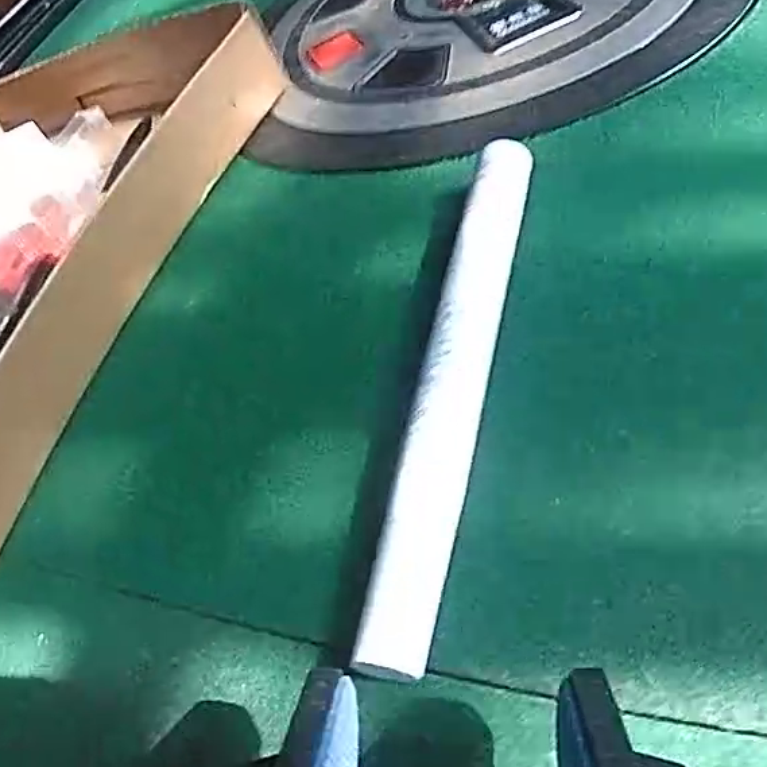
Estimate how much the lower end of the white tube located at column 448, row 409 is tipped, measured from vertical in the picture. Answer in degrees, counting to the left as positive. 14
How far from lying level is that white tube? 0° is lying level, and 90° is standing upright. 1 degree.
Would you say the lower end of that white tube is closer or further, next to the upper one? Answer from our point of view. Closer.
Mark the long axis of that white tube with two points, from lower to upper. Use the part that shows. column 384, row 678 and column 514, row 141
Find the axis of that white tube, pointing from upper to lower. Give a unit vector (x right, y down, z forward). [-0.24, 0.82, -0.52]
